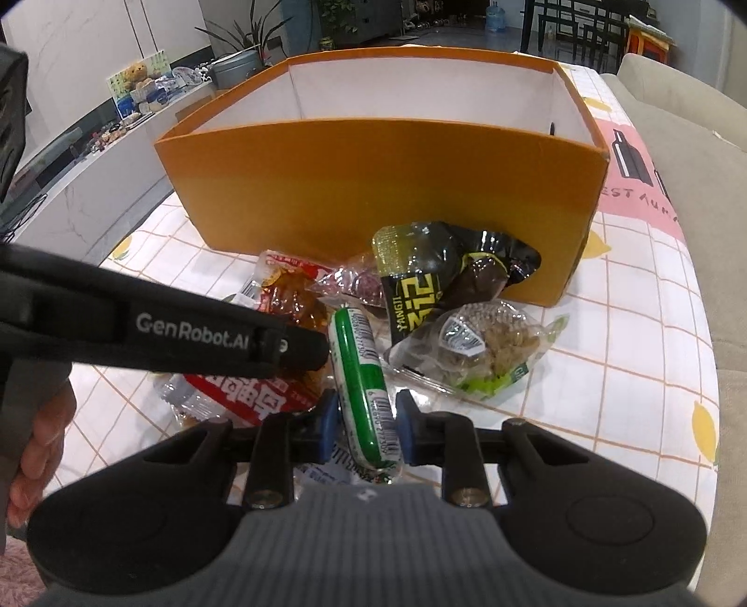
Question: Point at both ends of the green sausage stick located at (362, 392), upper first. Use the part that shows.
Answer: (344, 307) and (381, 476)

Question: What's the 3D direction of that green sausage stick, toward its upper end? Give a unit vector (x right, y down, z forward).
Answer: (-0.20, -0.71, 0.67)

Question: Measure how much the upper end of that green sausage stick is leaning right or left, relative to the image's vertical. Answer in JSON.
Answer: {"direction": "left", "degrees": 12}

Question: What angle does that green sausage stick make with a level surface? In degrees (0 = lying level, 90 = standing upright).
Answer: 3 degrees

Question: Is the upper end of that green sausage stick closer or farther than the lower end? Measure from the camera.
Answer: farther

